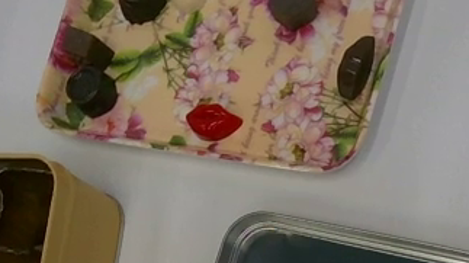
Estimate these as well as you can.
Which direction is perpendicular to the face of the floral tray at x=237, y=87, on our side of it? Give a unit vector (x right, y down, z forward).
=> [-0.39, -0.43, -0.81]
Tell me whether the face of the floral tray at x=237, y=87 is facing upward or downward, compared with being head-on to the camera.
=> upward
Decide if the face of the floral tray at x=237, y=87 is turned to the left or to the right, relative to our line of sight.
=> to the left
